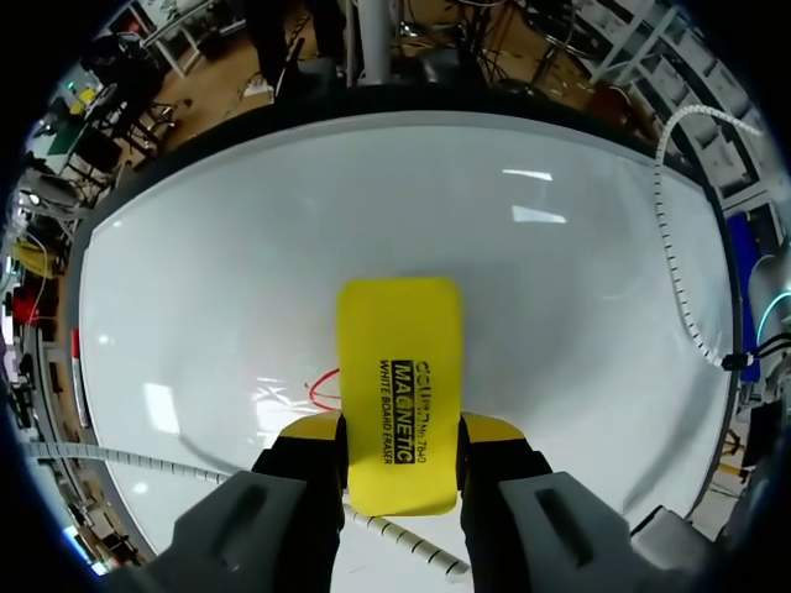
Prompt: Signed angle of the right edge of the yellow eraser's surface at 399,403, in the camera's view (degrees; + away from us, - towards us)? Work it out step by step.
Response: Normal (right, down, forward): [-0.05, -0.10, -0.99]
Result: -2

